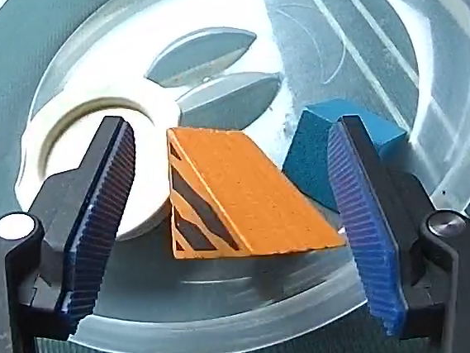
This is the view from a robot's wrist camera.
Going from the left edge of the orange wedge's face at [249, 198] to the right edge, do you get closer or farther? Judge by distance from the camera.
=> Farther
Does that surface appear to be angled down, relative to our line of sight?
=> No
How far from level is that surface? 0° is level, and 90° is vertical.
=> 42 degrees
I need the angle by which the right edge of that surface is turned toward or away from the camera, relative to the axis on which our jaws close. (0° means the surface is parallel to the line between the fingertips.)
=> 21 degrees away
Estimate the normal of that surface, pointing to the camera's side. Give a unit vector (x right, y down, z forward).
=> (0.35, -0.74, -0.58)
